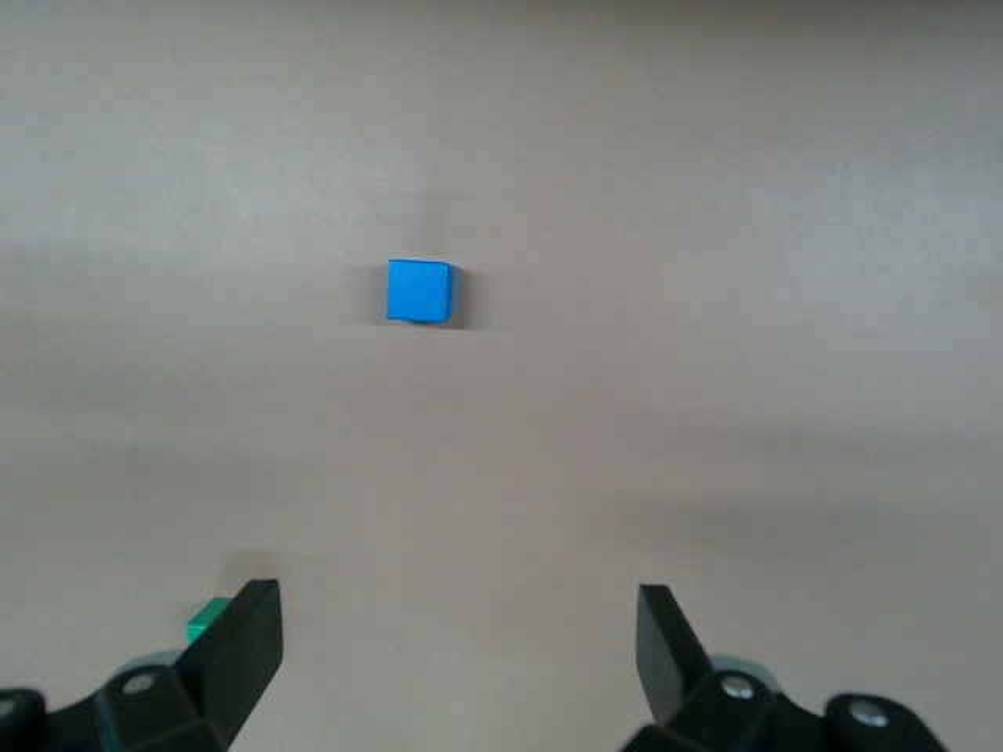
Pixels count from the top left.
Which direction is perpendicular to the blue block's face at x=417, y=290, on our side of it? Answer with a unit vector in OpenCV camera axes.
x=-0.02, y=0.16, z=-0.99
